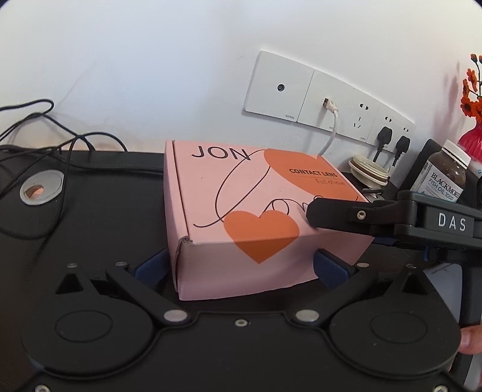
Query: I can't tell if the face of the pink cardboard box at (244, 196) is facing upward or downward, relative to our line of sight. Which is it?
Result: up
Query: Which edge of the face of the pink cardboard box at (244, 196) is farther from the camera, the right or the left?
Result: right
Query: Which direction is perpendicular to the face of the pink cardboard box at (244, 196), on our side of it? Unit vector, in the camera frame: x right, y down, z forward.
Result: (0.21, -0.76, -0.61)
